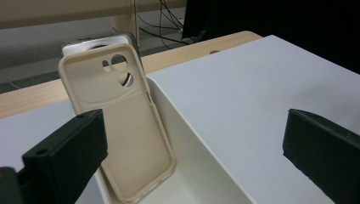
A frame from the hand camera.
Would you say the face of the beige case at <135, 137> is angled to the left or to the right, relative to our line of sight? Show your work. Normal (right, down, forward): x=0.57, y=-0.04, z=-0.82
Result: To the right
